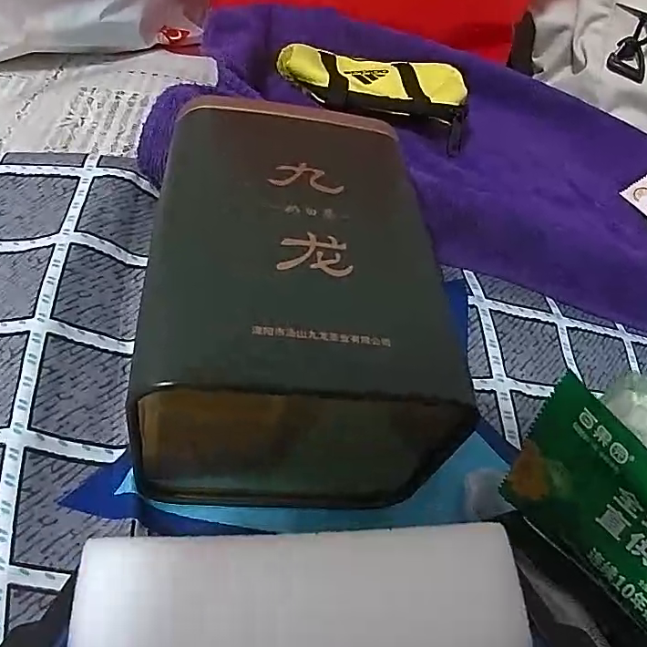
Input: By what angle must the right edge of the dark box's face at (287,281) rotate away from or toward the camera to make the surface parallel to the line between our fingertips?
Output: turn it 10° toward the camera
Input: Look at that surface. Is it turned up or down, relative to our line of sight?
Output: up
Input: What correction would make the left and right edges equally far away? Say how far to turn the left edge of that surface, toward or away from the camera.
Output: turn it 14° away from the camera
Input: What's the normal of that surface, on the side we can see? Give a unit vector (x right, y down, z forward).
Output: x=0.23, y=-0.62, z=-0.75
